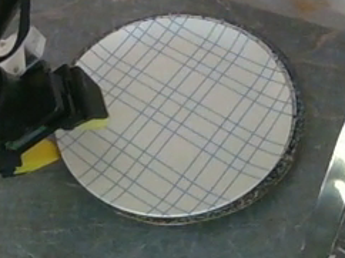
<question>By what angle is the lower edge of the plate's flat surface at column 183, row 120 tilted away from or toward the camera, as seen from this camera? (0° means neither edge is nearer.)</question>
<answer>33 degrees toward the camera.</answer>
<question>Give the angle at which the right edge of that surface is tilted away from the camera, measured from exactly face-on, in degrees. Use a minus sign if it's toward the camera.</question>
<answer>-5</answer>
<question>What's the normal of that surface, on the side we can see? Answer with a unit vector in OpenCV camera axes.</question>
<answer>(-0.08, -0.53, -0.84)</answer>
